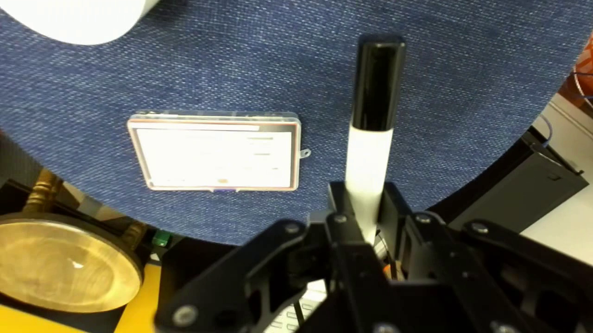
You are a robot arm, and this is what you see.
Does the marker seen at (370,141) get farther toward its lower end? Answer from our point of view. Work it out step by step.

Ends: lower (359,242); upper (383,35)
Axis, upper to lower (right, down, forward): x=0.00, y=0.89, z=0.46
Result: Yes

